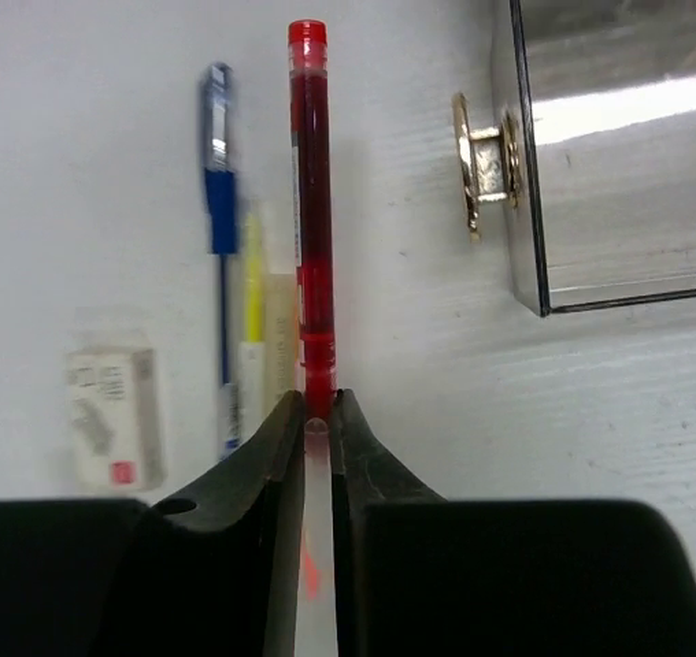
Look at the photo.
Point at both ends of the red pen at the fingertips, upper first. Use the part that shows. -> (304,21) and (322,419)
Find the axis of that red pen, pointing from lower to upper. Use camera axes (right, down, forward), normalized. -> (-0.04, -0.99, -0.15)
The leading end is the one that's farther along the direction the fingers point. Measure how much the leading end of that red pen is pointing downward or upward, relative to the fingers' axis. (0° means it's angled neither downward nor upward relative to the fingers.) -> Upward by 49°.
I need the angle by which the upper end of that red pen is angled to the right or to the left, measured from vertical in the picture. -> To the left by 3°.
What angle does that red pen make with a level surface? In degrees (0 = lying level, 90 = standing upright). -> 3°.
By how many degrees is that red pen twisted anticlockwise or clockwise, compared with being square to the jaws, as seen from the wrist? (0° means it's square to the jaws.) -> Anticlockwise by 2°.
